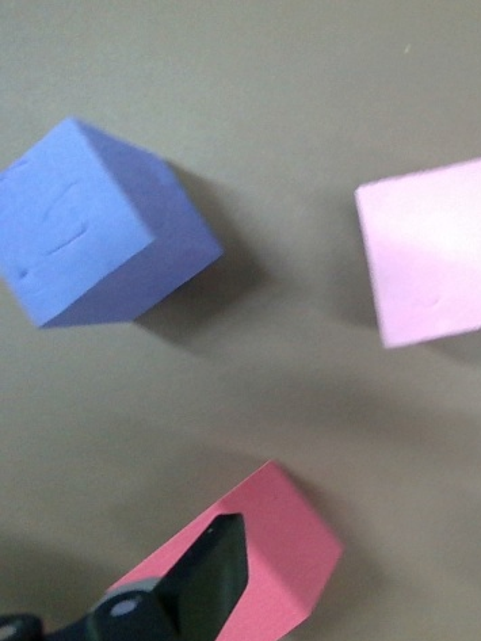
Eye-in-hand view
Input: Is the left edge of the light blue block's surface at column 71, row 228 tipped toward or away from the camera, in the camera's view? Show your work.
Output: Normal (right, down, forward): [-0.40, 0.05, -0.91]
Result: Away from the camera.
